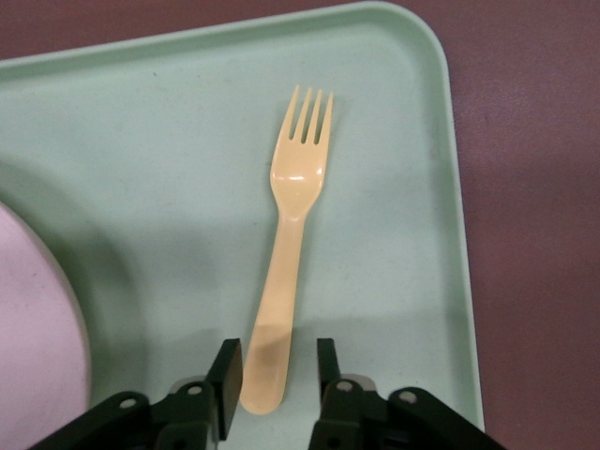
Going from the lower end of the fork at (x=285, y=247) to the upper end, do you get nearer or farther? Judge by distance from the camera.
nearer

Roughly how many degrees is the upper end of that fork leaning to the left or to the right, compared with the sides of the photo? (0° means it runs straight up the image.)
right by 9°

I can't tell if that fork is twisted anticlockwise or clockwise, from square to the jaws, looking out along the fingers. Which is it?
clockwise

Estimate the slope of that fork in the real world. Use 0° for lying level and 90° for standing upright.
1°

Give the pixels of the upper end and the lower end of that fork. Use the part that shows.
(x=311, y=88) and (x=258, y=414)

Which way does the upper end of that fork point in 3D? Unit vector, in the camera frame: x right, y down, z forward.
(0.16, -0.98, -0.08)

